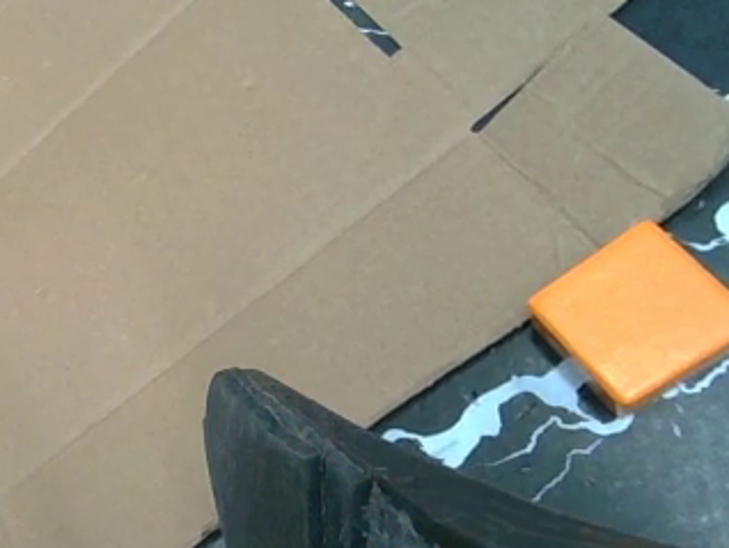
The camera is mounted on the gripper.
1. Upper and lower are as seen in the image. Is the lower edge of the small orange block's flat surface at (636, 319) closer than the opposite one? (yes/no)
yes
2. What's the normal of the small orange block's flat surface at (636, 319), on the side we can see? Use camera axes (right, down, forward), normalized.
x=-0.21, y=-0.25, z=-0.95
